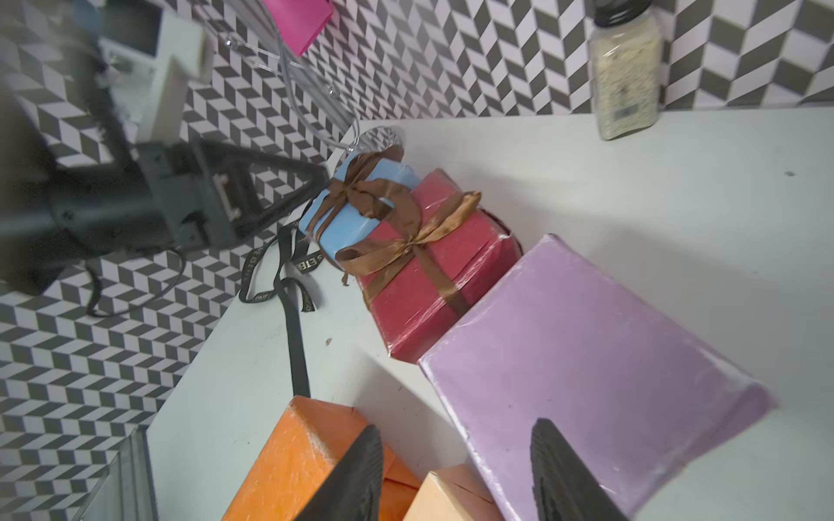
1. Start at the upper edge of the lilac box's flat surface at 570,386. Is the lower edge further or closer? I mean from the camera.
Closer
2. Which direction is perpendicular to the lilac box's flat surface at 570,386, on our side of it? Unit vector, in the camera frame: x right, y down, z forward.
[-0.52, -0.49, -0.70]
